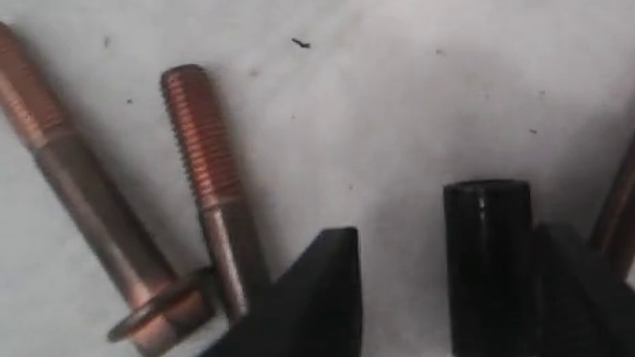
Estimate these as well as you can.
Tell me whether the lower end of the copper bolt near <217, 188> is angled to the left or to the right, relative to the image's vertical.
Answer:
right
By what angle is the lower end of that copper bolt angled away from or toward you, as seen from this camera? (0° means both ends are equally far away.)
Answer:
toward by 6 degrees
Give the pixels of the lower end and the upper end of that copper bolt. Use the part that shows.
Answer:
<253, 314> and <181, 66>
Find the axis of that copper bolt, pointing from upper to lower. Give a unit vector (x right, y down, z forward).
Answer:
x=0.31, y=0.95, z=-0.07
